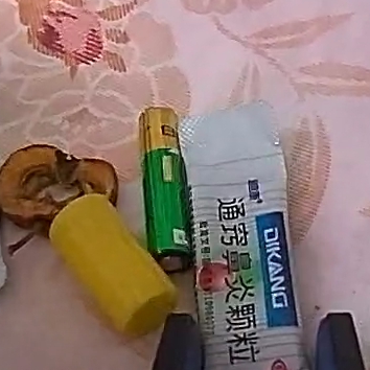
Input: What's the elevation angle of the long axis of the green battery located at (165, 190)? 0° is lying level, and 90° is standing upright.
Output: 4 degrees.
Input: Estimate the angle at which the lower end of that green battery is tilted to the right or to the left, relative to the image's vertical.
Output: To the right by 6 degrees.
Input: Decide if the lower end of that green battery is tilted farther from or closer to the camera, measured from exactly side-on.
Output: Closer to the camera.
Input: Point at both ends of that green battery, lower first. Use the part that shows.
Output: (175, 274) and (157, 106)
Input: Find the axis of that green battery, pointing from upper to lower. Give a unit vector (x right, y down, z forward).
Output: x=0.10, y=0.82, z=-0.57
